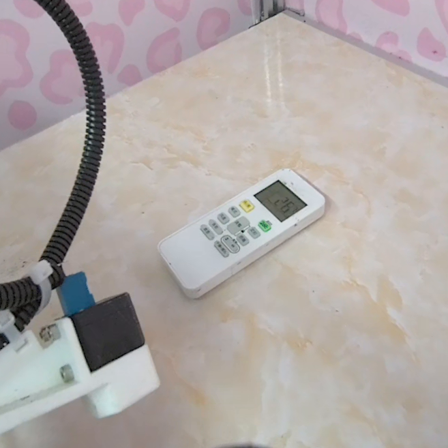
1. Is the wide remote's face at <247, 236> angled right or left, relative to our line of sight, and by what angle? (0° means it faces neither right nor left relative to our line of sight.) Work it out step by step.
Normal (right, down, forward): (-0.12, -0.67, -0.73)
Result: left by 6 degrees
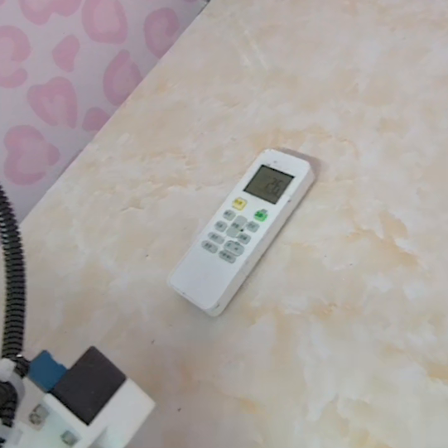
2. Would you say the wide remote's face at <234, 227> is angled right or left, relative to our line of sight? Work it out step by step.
Normal (right, down, forward): (-0.47, -0.55, -0.69)
Result: left
